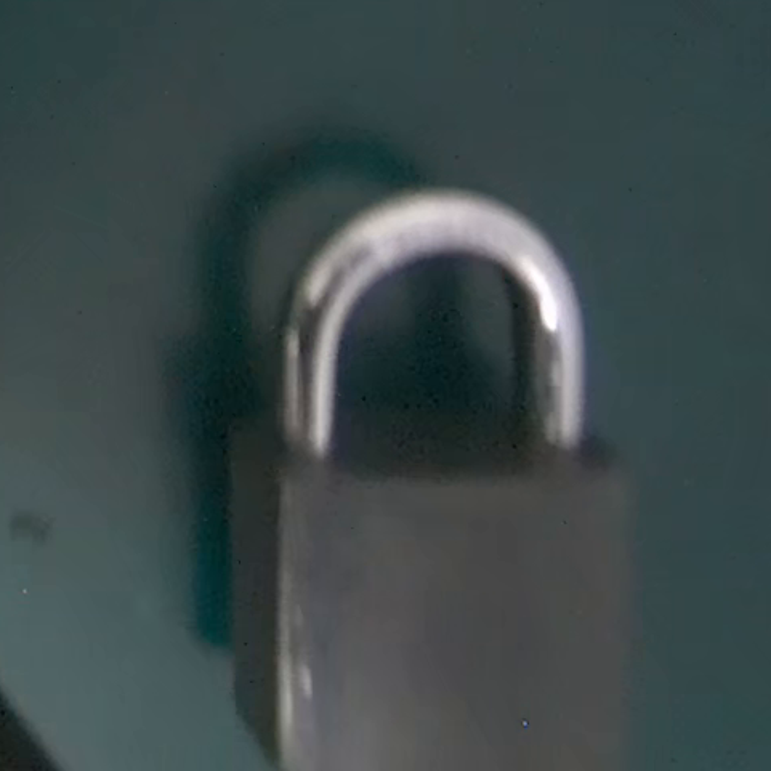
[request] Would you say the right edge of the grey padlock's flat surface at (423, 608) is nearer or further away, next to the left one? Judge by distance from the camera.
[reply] further away
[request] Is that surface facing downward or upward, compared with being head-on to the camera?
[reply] downward
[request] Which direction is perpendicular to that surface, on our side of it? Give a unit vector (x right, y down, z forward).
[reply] [0.46, 0.44, -0.77]
